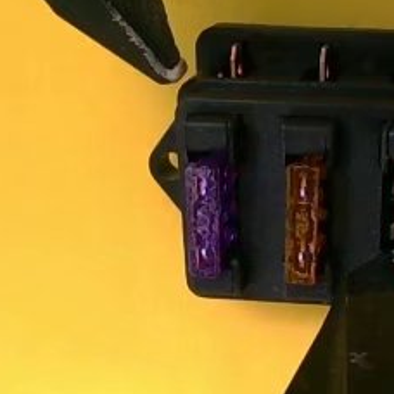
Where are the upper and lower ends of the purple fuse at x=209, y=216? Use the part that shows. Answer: x=207, y=156 and x=211, y=277
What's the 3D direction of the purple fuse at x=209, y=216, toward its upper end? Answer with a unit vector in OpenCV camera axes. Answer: (-0.03, -0.94, -0.33)
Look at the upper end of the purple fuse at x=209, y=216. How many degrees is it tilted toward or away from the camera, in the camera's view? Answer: 21 degrees toward
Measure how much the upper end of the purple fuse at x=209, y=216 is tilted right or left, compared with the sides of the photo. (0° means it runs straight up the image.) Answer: 2 degrees left
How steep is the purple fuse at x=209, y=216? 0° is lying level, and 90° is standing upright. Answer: 7 degrees
